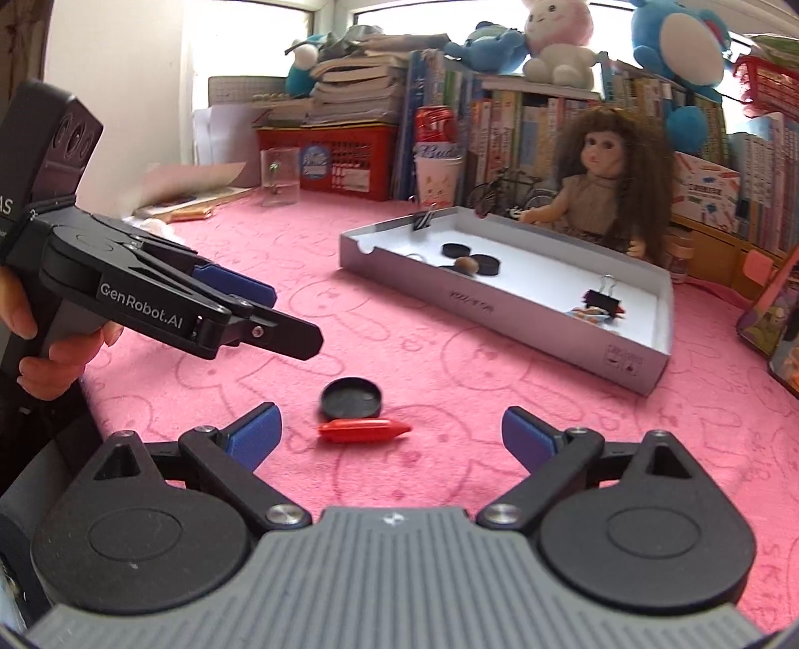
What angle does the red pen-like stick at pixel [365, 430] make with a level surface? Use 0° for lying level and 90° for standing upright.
2°
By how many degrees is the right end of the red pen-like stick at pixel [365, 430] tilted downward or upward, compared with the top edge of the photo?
2° upward
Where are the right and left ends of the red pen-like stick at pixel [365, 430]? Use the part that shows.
[411, 428] and [318, 431]
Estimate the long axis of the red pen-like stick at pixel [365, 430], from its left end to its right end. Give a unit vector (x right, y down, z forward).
(0.99, 0.00, 0.17)
